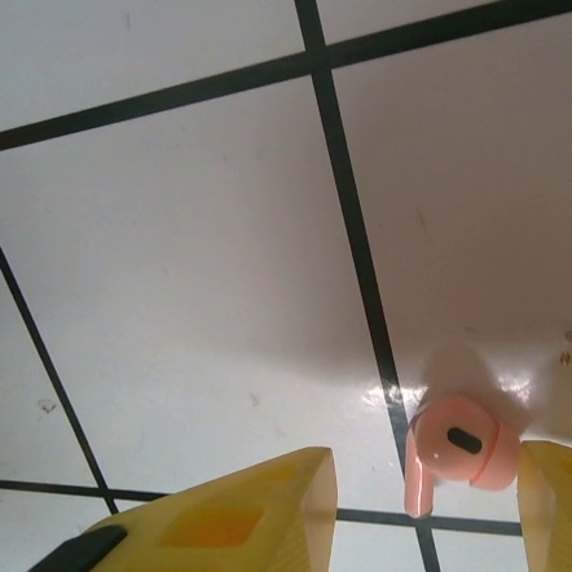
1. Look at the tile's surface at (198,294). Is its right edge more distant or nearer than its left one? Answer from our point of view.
nearer
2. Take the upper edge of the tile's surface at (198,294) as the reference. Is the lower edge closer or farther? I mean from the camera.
farther
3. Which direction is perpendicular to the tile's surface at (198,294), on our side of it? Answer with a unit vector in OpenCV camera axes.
[-0.50, 0.35, -0.79]
